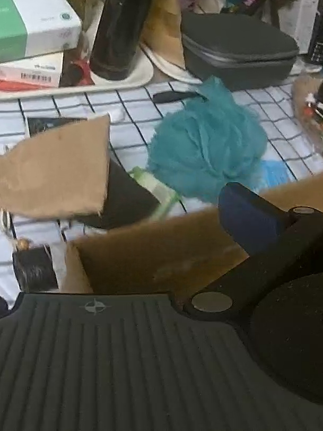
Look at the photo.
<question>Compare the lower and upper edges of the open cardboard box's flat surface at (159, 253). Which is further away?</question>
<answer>the lower edge</answer>
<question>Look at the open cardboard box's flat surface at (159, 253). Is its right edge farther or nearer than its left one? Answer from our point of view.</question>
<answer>farther</answer>
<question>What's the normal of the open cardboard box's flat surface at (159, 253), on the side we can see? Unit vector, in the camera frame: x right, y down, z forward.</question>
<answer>(0.45, 0.70, -0.55)</answer>
